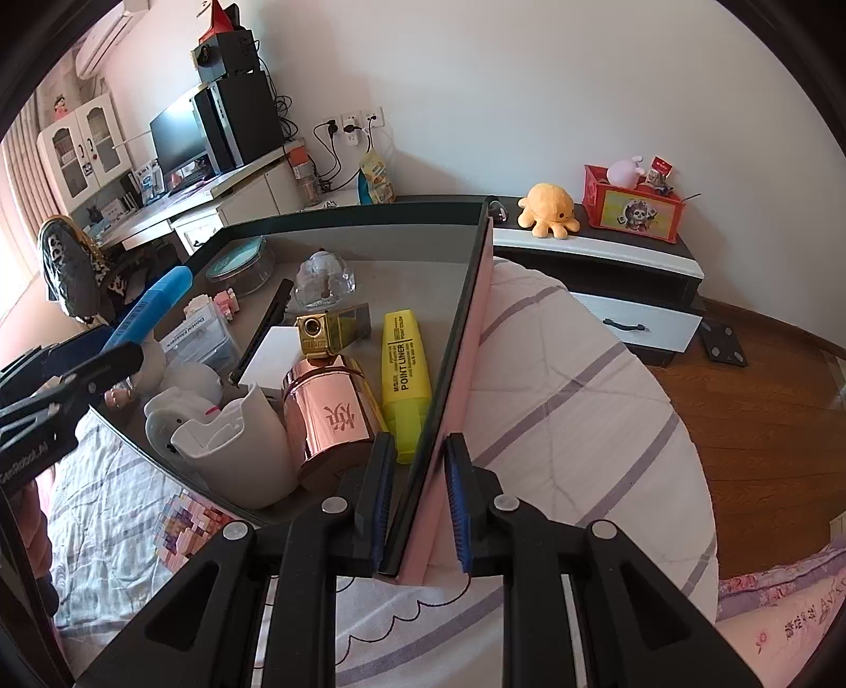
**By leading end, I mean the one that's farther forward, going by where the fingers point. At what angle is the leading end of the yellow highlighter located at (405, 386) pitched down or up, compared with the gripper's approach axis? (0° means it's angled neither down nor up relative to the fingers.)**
33 degrees up

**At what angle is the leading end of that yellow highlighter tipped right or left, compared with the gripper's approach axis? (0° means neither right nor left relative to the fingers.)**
3 degrees left

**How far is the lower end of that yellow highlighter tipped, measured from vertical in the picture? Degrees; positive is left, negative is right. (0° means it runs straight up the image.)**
-2

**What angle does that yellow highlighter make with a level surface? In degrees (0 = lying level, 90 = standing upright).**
2 degrees

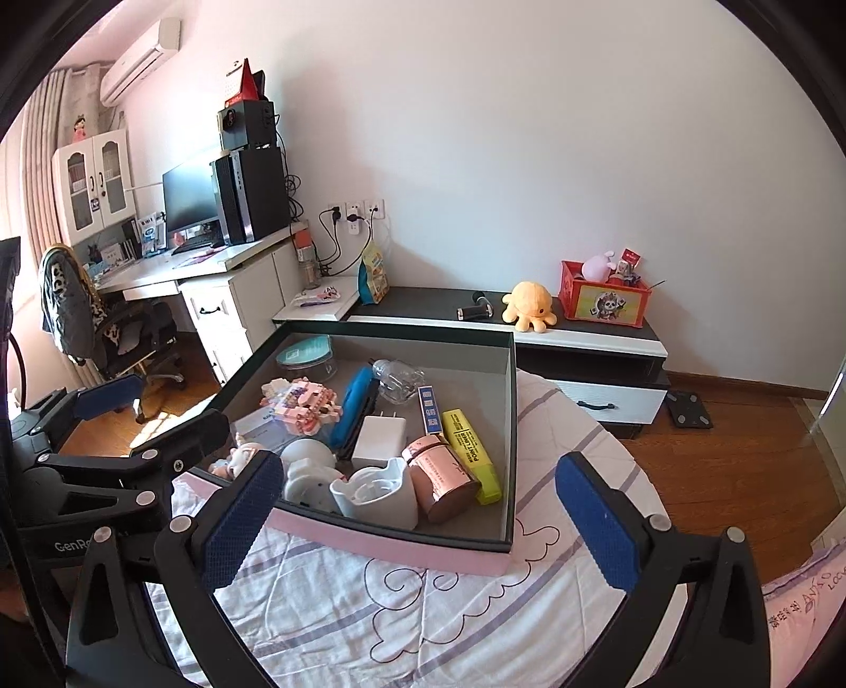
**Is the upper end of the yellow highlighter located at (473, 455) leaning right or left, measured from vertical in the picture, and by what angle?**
29 degrees left

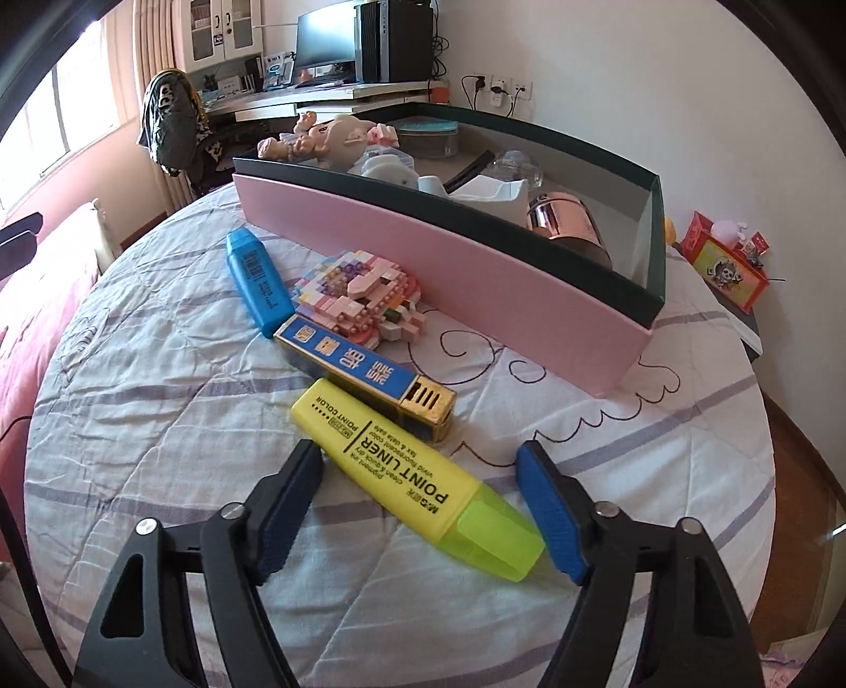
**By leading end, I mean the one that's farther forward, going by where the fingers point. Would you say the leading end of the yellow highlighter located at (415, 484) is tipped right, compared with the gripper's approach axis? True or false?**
False

